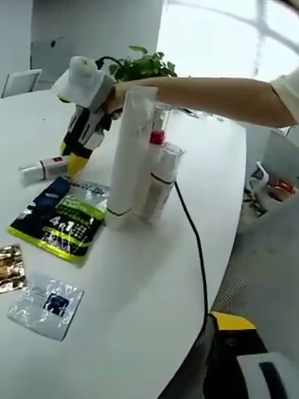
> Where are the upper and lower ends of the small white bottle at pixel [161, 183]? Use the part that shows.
[173, 144] and [148, 221]
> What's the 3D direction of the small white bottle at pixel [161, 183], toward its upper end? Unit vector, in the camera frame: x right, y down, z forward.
x=0.27, y=-0.80, z=-0.54
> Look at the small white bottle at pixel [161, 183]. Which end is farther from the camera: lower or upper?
The lower end.
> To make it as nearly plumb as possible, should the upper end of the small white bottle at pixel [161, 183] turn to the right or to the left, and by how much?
Turn it 2 deg to the right.
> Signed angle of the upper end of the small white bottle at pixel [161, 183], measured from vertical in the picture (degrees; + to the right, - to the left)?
18
